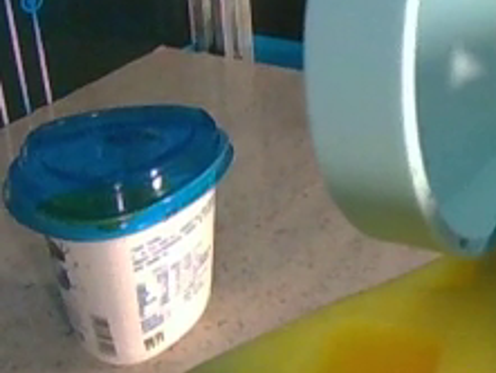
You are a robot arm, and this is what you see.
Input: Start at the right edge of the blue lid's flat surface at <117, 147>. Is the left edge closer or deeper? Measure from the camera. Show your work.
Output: Normal (right, down, forward): x=-0.09, y=-0.74, z=-0.67
Result: deeper
